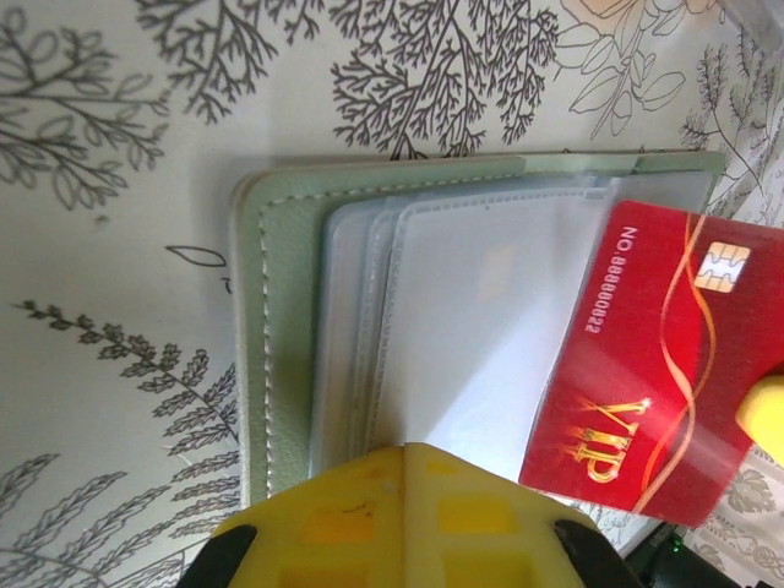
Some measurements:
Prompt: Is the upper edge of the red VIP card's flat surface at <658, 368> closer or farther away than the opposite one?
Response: closer

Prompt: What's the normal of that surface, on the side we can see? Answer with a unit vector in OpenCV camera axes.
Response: [-0.28, 0.25, -0.93]

